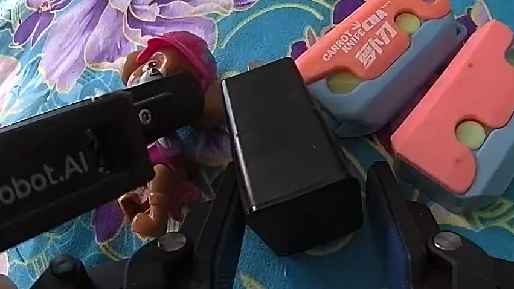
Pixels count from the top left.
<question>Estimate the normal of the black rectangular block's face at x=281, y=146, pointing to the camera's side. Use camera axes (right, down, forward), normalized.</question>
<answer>(-0.26, -0.55, -0.79)</answer>
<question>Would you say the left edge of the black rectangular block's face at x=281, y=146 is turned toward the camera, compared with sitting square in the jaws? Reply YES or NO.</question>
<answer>NO</answer>
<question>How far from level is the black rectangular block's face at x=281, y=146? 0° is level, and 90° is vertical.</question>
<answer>9 deg</answer>
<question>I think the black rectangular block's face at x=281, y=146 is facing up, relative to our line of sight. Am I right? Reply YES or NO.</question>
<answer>YES</answer>
